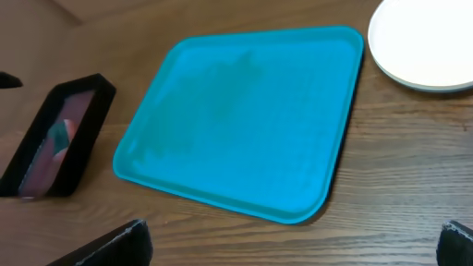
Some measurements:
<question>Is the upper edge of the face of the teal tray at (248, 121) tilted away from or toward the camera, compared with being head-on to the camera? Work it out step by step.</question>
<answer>Normal (right, down, forward): (-0.53, -0.44, -0.72)
Result: away from the camera</answer>
